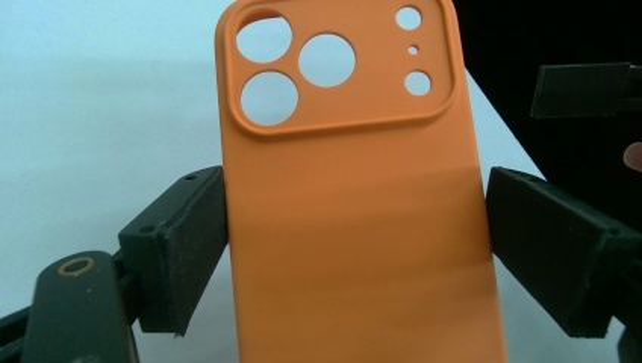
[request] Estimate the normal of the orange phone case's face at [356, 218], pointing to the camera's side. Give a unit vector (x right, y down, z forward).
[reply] (-0.01, -0.07, -1.00)
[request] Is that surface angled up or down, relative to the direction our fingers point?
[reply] up
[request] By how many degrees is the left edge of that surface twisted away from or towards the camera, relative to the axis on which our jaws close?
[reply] 0 deg
